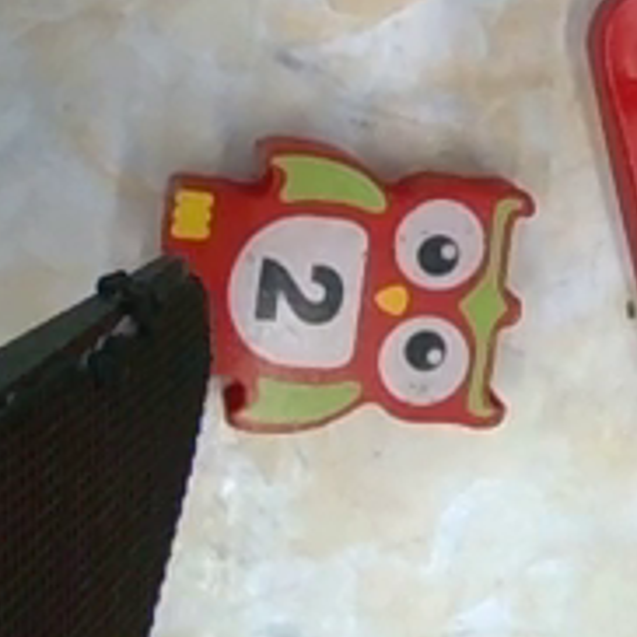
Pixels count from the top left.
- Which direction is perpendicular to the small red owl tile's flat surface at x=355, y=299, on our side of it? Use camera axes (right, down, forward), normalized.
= [0.10, 0.22, -0.97]
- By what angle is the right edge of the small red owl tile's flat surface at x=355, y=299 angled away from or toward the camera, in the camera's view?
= 7 degrees away
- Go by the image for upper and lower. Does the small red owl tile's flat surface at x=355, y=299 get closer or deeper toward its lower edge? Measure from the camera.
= deeper
